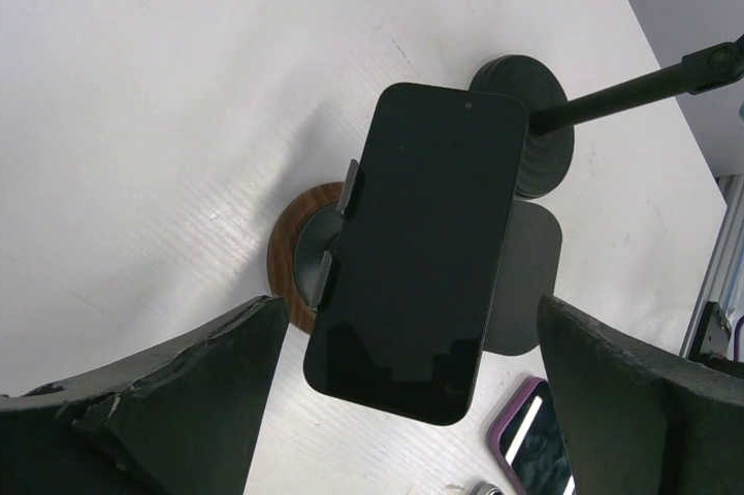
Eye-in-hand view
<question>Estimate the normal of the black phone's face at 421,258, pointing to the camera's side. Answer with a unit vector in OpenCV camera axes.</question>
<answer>x=-0.21, y=-0.23, z=-0.95</answer>
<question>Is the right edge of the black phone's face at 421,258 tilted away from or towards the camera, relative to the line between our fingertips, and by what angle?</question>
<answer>7 degrees towards</answer>
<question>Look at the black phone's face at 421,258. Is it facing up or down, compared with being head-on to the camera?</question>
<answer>up</answer>
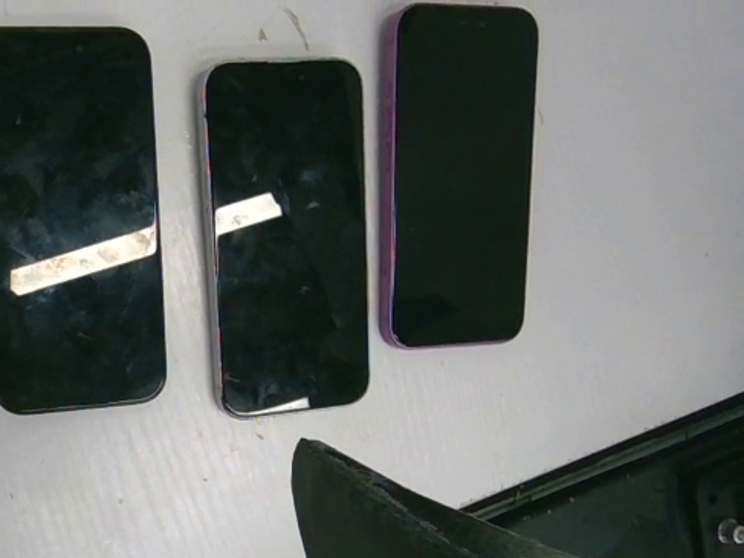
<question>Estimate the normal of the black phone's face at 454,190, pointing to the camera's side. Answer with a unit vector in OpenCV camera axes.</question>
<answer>x=0.53, y=-0.01, z=-0.85</answer>
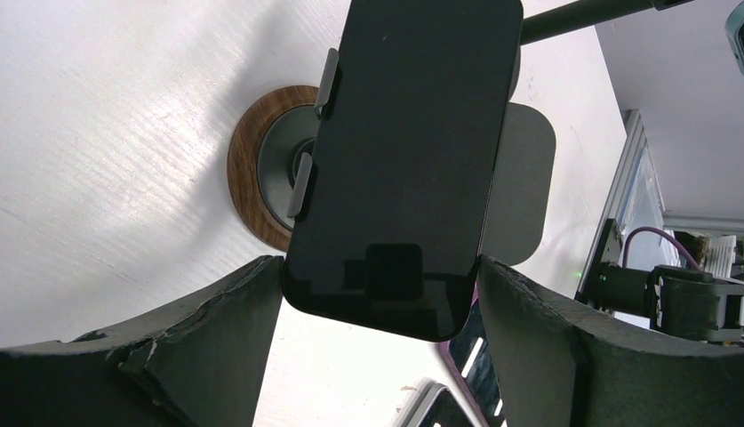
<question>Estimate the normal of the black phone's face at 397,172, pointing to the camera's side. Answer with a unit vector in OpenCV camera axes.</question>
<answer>x=-0.05, y=-0.14, z=-0.99</answer>
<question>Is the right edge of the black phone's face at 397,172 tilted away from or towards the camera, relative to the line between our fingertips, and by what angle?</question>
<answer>1 degree towards</answer>
